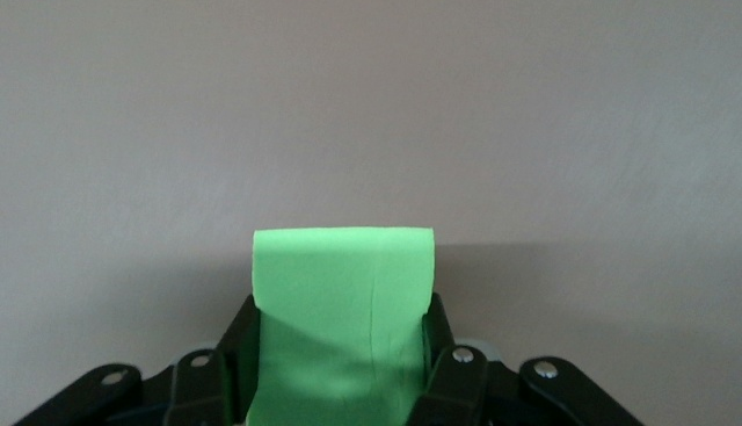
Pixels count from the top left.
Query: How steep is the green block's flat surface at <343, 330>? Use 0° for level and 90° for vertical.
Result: 14 degrees
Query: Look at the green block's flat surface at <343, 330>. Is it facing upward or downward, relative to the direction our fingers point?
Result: Up
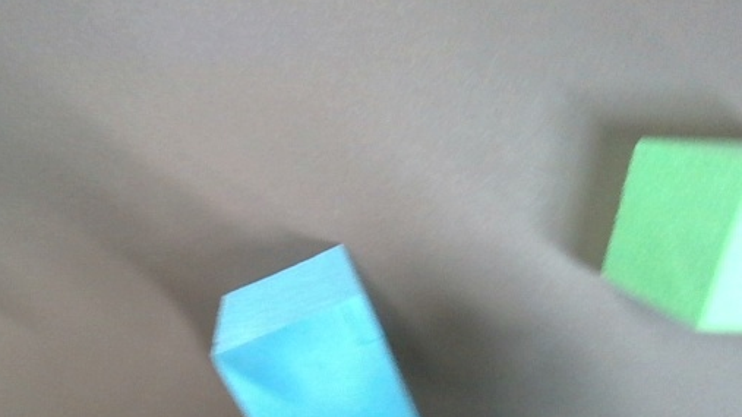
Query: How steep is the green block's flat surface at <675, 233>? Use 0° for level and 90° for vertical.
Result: 87 degrees
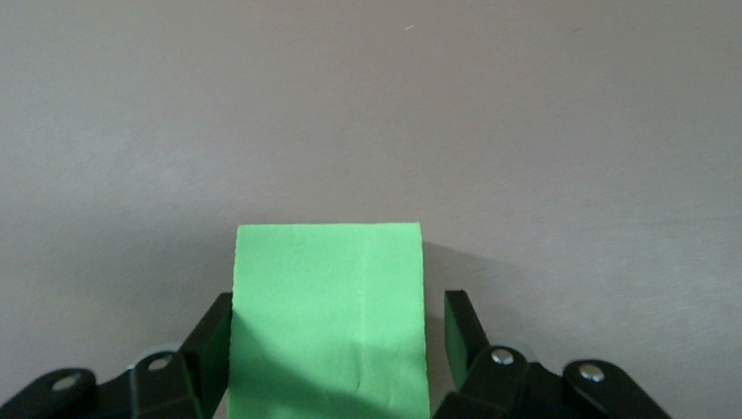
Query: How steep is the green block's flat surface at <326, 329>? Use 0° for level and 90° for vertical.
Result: 7 degrees
